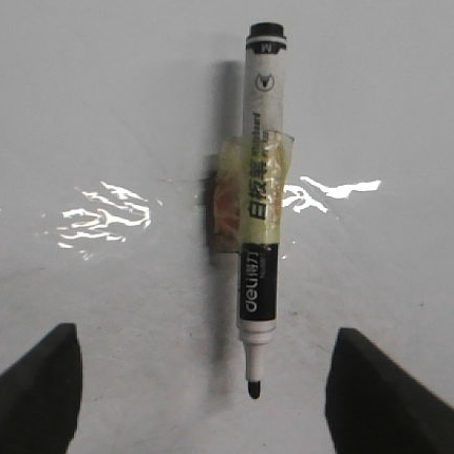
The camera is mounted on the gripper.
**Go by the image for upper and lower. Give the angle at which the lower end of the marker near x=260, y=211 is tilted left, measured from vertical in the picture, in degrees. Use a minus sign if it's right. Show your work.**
Ends: lower x=254, y=398; upper x=266, y=22
Result: 2

